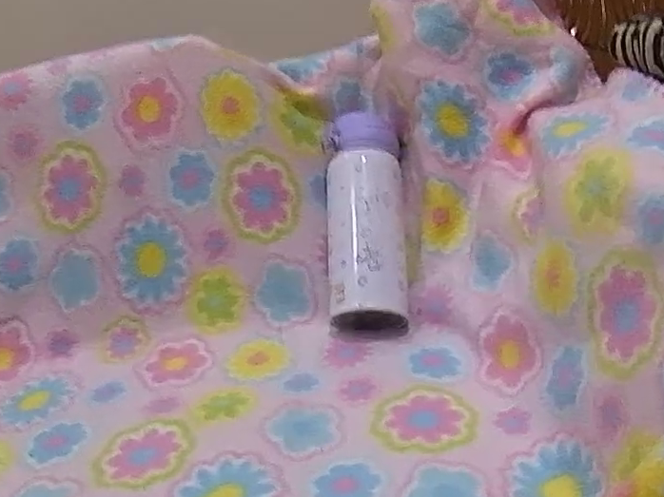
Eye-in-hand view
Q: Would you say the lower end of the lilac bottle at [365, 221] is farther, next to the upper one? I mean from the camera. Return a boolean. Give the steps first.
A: Ends: lower [368, 331]; upper [361, 112]
Axis, upper to lower (right, down, forward): [0.00, 0.91, -0.42]
Result: false
